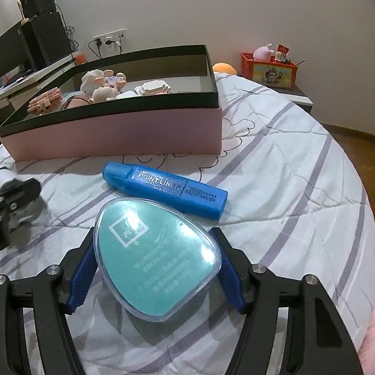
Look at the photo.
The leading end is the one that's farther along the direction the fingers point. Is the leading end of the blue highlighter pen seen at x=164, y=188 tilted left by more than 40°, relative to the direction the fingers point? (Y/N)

Y

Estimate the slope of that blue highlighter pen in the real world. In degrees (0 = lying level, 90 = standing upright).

2°.

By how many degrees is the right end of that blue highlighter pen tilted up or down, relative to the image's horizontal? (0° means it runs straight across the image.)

17° down.

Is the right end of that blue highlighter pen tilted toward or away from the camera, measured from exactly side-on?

Toward the camera.

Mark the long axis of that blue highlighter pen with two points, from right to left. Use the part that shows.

x=225, y=207 and x=103, y=169

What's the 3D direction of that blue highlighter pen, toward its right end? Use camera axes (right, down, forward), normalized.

(0.92, 0.27, -0.27)

